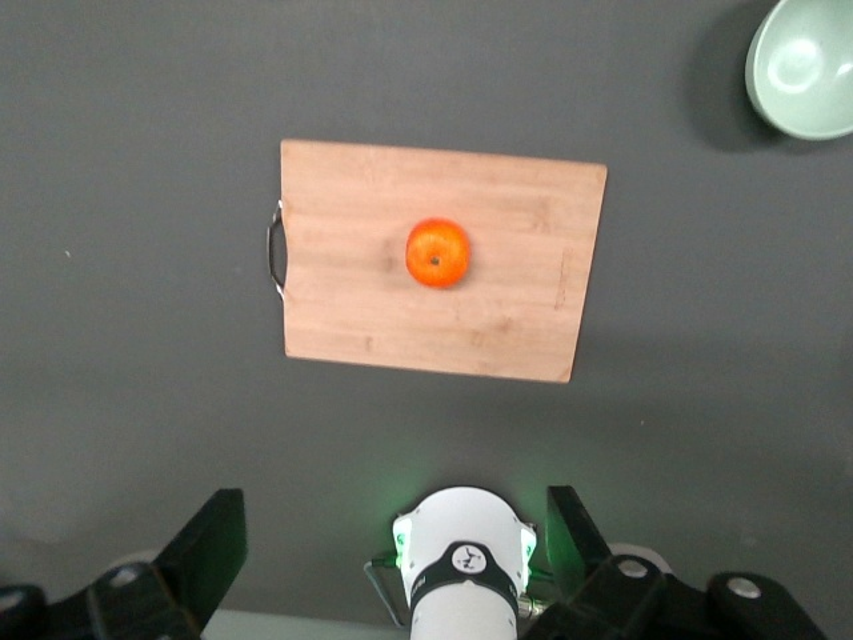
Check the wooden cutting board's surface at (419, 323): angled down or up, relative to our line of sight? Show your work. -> Normal (right, down, forward): [-0.07, 0.32, -0.95]
Result: down
